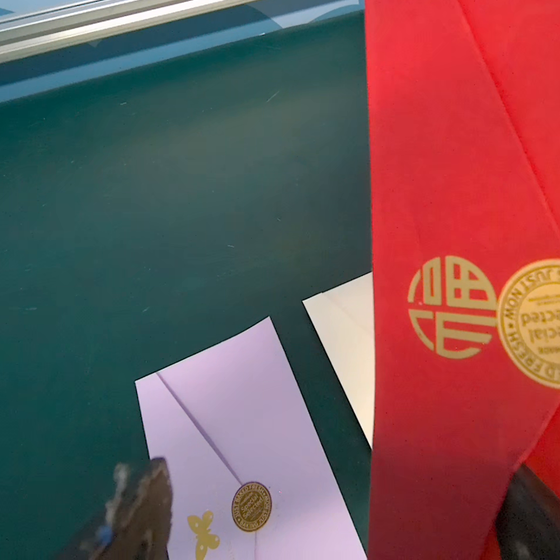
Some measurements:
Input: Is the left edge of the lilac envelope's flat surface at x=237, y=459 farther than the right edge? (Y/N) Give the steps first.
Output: Normal (right, down, forward): x=-0.14, y=-0.46, z=-0.88
Result: Y
